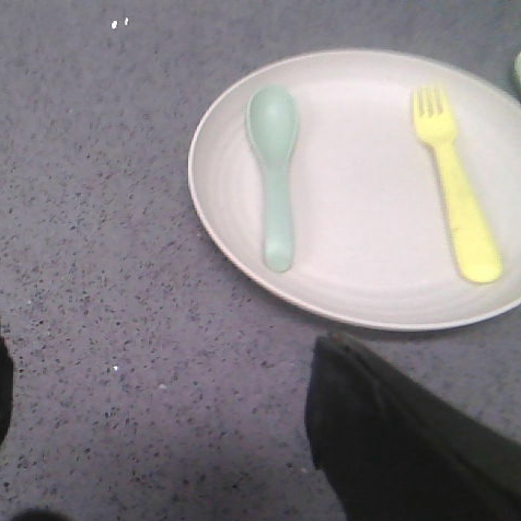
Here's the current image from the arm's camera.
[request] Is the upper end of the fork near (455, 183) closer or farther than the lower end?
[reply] farther
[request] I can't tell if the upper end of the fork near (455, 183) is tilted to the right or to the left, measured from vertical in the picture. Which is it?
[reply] left
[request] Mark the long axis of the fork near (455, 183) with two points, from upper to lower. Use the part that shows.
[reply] (425, 85) and (485, 282)
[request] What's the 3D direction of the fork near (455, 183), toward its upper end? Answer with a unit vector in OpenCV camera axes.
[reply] x=-0.03, y=-0.84, z=0.54
